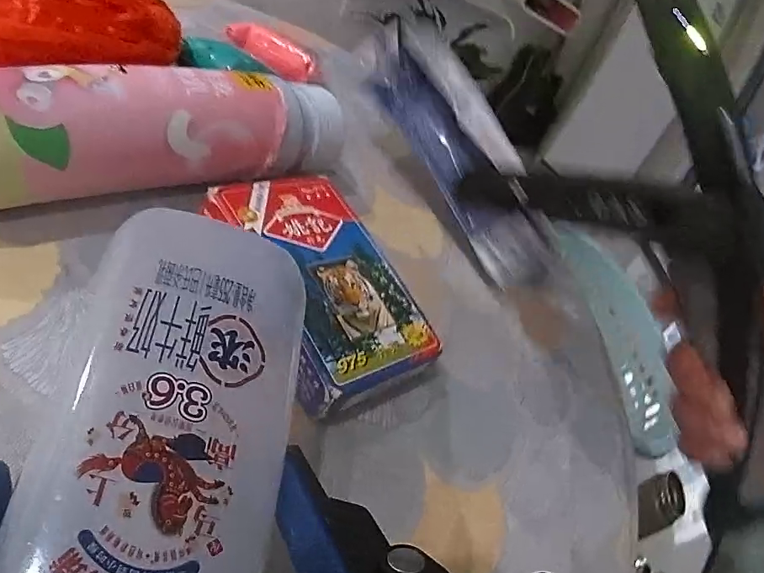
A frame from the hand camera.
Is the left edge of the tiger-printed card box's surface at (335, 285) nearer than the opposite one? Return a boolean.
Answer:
True
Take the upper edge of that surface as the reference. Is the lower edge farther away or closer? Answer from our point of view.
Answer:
Closer
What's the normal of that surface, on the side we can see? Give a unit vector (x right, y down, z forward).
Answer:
[0.53, -0.56, -0.64]
